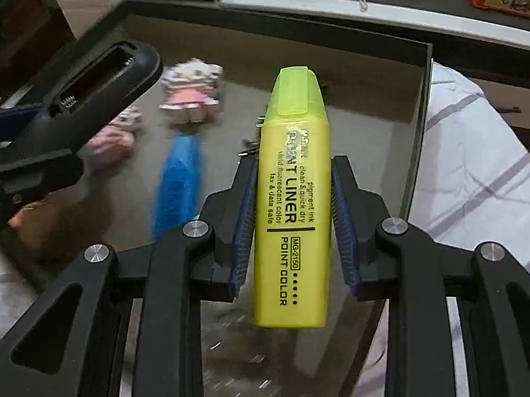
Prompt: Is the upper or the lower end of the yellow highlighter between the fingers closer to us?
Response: Lower

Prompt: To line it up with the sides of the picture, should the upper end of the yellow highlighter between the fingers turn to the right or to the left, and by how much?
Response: Turn it 3° left

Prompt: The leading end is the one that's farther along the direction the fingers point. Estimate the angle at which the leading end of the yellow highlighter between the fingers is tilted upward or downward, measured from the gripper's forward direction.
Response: 39° up

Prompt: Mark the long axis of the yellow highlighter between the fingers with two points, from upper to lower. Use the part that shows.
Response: x=302, y=66 and x=287, y=328

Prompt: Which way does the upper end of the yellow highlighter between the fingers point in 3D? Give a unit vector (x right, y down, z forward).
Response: (0.09, -0.96, 0.28)

